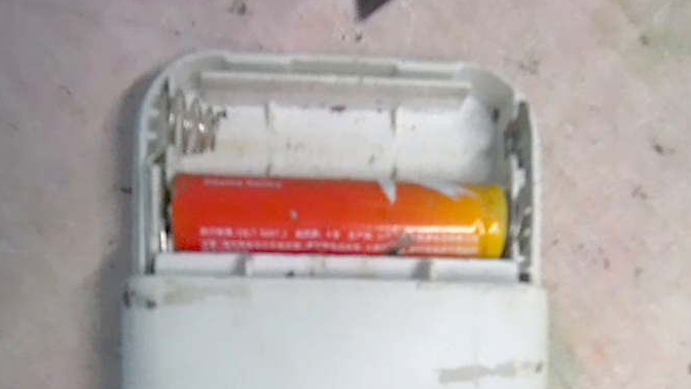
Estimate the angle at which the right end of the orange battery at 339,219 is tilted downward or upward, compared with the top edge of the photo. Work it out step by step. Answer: Ends: right 508,224; left 170,214
Result: downward by 2 degrees
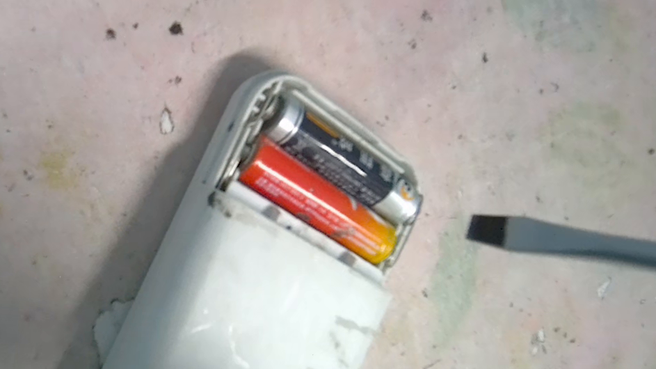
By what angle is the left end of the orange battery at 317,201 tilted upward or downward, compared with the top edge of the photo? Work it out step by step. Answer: Ends: left 248,157; right 393,250
Result: upward by 33 degrees
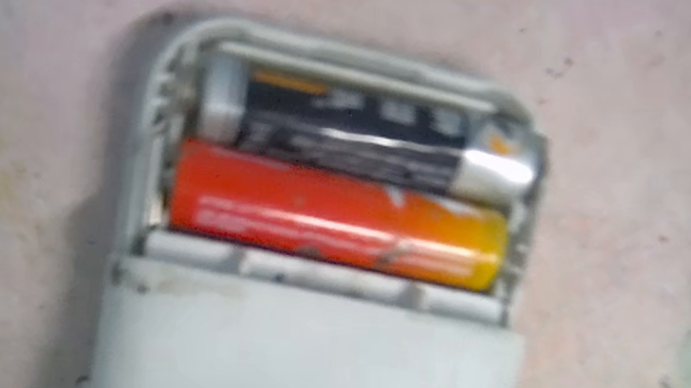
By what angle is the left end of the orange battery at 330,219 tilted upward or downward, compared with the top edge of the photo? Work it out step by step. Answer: Ends: left 172,180; right 502,261
Result: upward by 14 degrees
